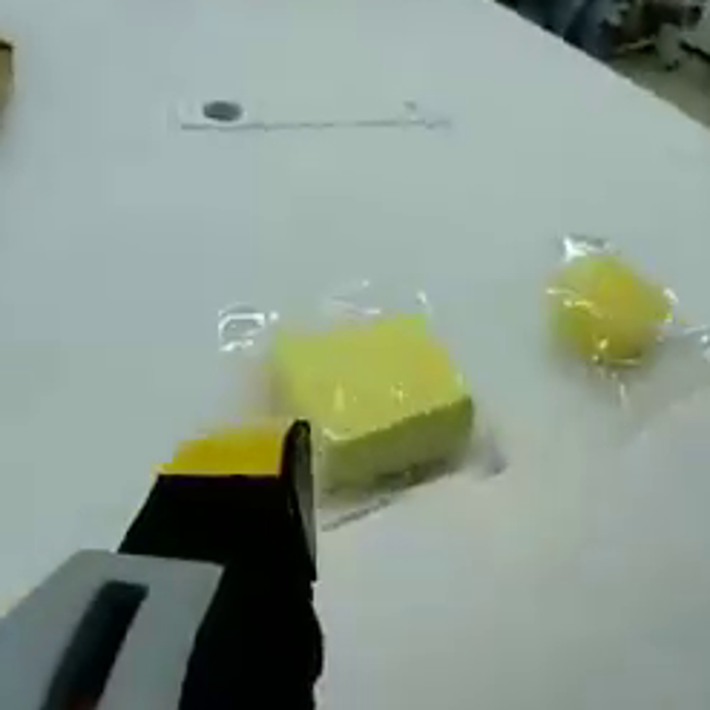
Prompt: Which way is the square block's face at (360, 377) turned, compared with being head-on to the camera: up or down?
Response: Up.

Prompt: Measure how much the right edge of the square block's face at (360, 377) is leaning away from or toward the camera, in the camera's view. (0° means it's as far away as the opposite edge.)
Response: 9° away.

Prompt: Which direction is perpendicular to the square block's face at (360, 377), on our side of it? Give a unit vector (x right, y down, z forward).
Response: [0.12, -0.67, -0.73]

